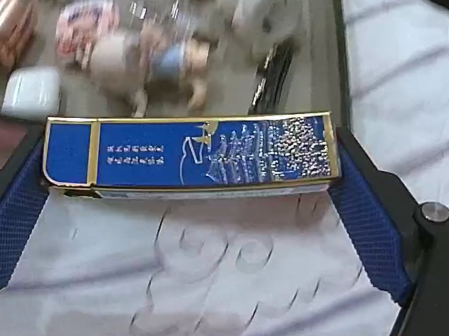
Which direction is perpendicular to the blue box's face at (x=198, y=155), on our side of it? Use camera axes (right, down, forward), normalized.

[0.06, -0.22, -0.97]

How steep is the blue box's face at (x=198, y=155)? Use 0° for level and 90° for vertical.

11 deg

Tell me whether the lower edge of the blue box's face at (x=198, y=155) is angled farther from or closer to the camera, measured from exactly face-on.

Closer

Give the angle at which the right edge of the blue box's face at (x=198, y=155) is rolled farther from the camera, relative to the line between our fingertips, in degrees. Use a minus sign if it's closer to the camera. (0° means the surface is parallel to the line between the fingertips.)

-2

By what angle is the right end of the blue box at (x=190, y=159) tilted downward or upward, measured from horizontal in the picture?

0 deg

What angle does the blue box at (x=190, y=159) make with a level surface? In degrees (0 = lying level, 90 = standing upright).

5 deg

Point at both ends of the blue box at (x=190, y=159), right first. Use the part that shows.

(x=340, y=152) and (x=40, y=153)

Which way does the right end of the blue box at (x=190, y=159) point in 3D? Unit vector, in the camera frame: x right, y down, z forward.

[1.00, -0.02, 0.07]

